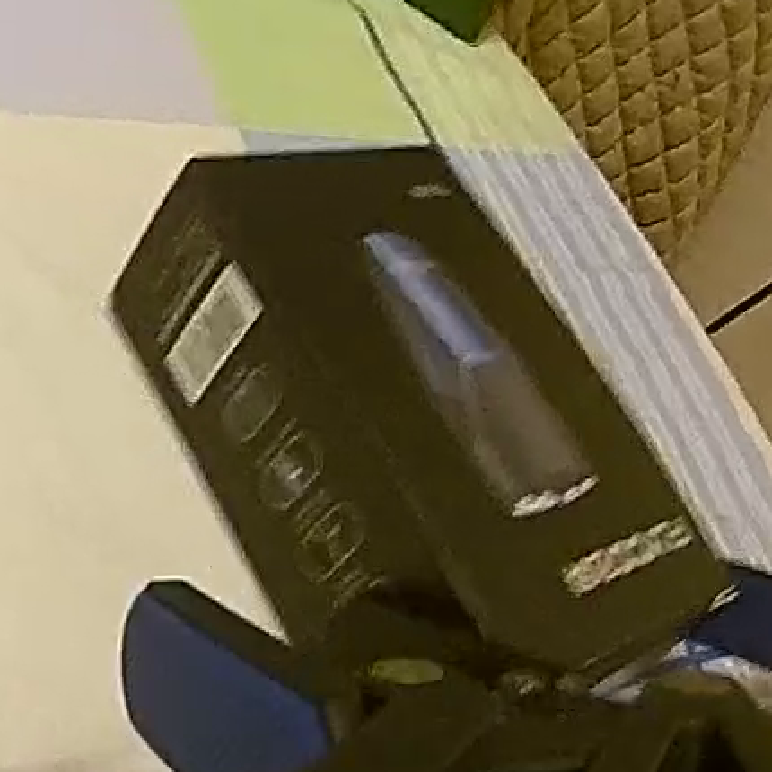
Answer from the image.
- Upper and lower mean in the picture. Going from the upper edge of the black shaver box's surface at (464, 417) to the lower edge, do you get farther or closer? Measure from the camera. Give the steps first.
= Normal (right, down, forward): [0.50, -0.61, -0.61]
Result: Closer
